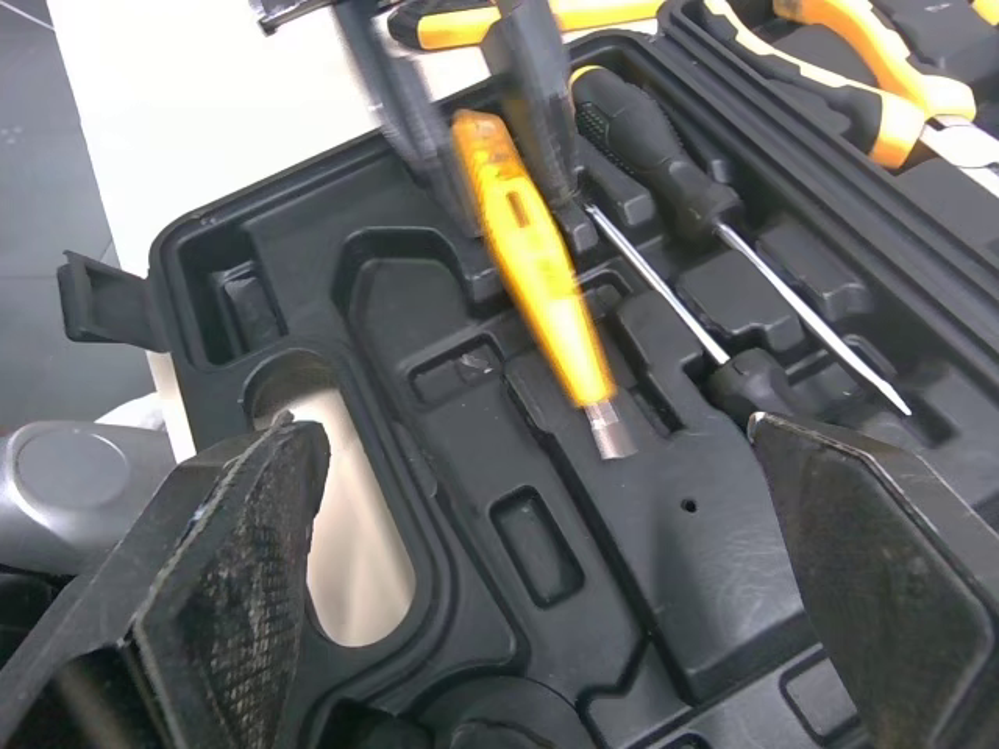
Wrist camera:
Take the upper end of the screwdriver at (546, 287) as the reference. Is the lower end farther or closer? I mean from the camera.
closer

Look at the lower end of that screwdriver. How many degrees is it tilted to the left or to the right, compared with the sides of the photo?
to the right by 24 degrees

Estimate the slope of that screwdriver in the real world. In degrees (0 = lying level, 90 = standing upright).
8 degrees

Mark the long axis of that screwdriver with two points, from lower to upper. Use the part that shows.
(621, 457) and (466, 108)

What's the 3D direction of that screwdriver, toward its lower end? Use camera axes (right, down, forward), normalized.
x=0.33, y=0.86, z=-0.39

